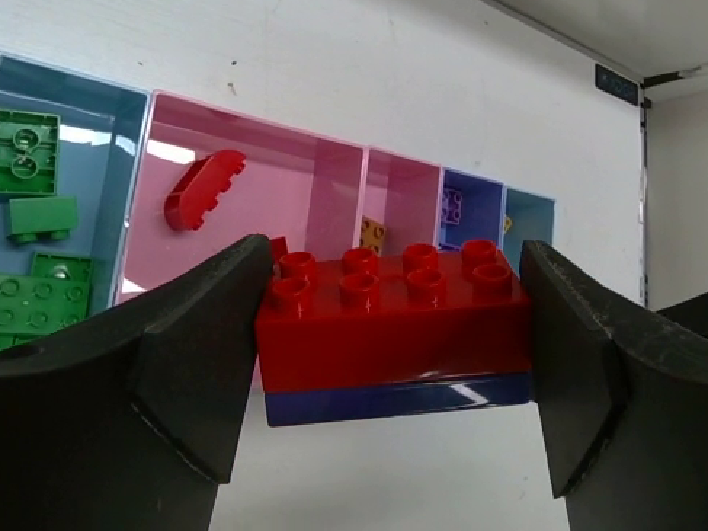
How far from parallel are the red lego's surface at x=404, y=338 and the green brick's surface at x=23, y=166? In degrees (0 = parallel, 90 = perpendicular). 47 degrees
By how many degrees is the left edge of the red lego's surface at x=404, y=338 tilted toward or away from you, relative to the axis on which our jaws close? Toward by 5 degrees
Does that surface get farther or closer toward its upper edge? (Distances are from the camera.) Closer
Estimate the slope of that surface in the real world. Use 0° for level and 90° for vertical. 41 degrees
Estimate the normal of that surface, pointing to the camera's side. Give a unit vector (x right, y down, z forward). x=-0.02, y=0.42, z=-0.91
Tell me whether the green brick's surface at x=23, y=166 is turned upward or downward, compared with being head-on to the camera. Up
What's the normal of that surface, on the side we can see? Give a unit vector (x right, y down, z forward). x=0.56, y=-0.11, z=-0.82
